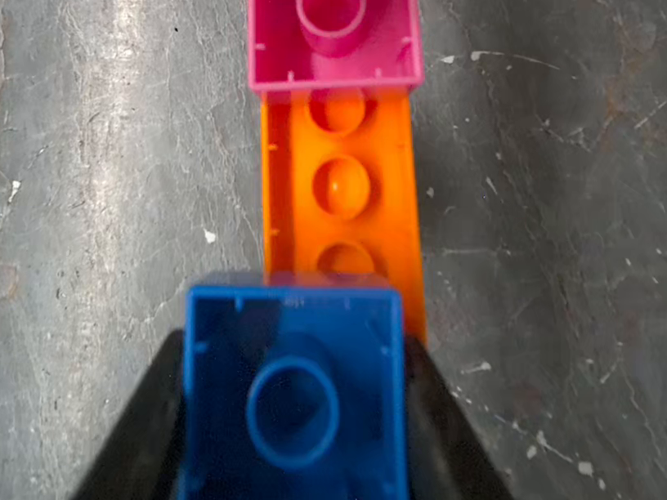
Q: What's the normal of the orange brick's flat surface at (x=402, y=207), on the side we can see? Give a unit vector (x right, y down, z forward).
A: [0.06, 0.12, -0.99]
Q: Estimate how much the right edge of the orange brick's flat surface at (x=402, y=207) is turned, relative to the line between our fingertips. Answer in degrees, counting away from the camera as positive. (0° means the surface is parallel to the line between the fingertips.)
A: 1
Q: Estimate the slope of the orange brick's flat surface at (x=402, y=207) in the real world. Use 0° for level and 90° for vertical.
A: 4 degrees
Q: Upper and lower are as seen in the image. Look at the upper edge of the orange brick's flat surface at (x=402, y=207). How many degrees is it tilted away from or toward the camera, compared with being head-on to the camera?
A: toward by 3 degrees
